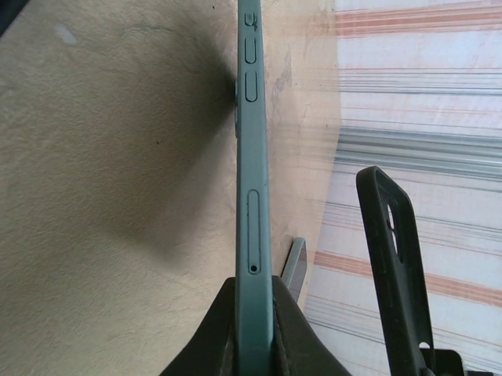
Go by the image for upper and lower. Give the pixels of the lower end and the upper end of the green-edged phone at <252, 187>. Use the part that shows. <256, 375> and <249, 0>
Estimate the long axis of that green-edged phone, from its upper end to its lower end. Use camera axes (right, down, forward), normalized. (0.01, 0.94, -0.35)
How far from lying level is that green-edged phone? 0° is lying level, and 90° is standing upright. 16 deg
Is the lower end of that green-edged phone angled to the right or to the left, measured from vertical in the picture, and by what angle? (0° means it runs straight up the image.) to the right by 1 deg
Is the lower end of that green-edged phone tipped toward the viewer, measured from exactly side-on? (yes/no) yes
